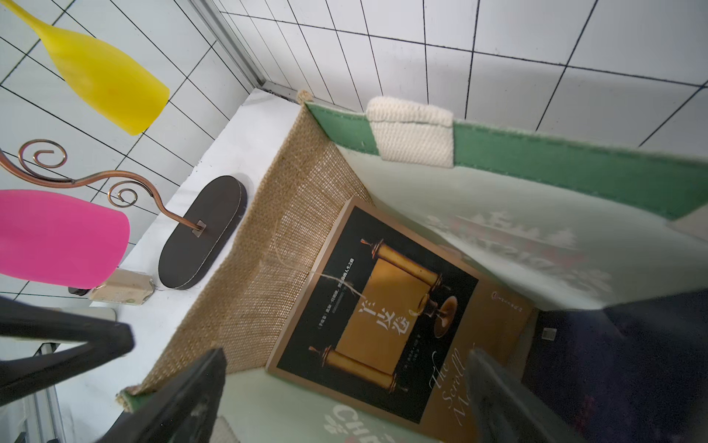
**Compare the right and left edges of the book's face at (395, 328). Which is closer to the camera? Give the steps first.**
Normal (right, down, forward): x=0.28, y=0.05, z=-0.96
Result: the left edge

